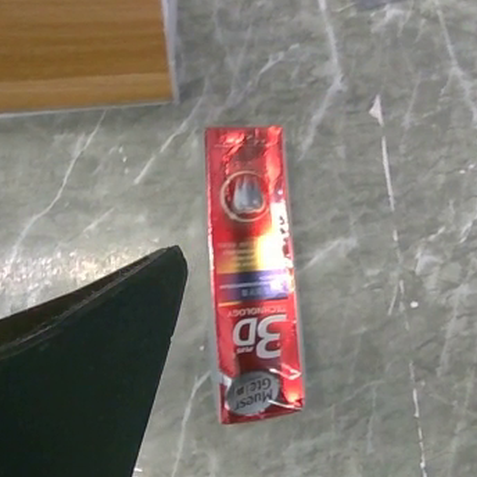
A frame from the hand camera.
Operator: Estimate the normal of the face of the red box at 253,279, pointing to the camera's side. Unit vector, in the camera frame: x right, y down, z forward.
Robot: (0.11, -0.09, -0.99)
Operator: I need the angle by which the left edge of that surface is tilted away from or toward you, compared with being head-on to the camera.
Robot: toward by 8°
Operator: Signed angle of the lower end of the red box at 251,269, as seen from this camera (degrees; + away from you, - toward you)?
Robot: -2
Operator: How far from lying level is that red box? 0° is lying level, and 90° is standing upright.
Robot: 1°
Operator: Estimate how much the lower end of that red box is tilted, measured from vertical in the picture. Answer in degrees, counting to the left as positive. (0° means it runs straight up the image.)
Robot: -4
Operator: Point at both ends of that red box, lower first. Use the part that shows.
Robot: 261,419 and 242,126
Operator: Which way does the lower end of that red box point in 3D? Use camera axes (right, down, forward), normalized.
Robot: (0.06, 0.99, -0.08)
